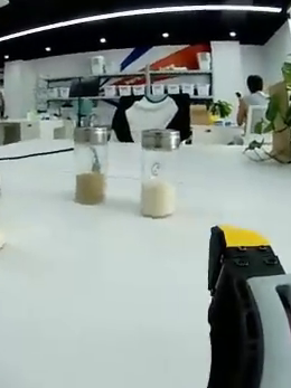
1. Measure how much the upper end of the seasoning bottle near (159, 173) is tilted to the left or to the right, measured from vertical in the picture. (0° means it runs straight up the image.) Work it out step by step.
Ends: upper (157, 130); lower (159, 217)
Result: Left by 1 degree.
